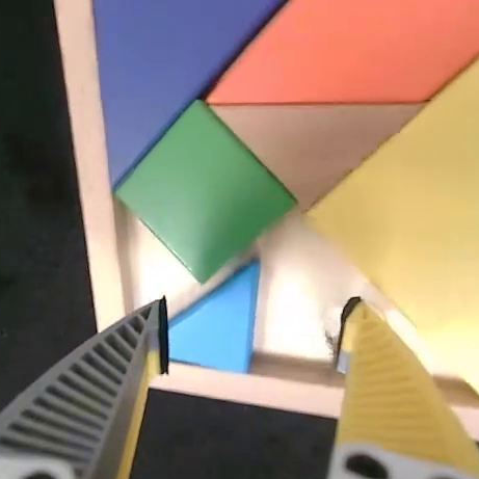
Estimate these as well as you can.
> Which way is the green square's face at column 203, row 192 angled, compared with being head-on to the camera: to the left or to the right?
to the left
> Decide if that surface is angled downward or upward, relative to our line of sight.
downward
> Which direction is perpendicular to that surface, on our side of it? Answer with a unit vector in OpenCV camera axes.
[-0.20, 0.30, -0.93]
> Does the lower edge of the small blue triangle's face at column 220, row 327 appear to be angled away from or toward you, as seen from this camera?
away from me
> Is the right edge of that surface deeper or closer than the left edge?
closer
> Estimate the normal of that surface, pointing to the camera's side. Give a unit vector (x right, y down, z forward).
[-0.20, 0.29, -0.94]
